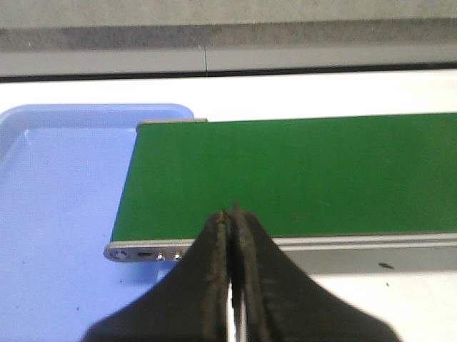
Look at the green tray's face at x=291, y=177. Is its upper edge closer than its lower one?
no
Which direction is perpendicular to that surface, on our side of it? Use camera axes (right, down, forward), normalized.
x=-0.03, y=-0.65, z=-0.76
